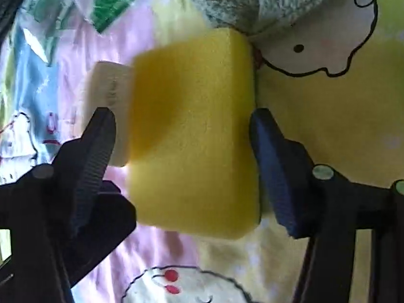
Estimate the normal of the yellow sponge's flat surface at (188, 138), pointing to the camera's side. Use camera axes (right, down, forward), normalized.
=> x=-0.49, y=0.01, z=-0.87
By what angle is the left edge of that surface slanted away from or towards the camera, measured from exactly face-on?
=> Away from the camera by 32°.
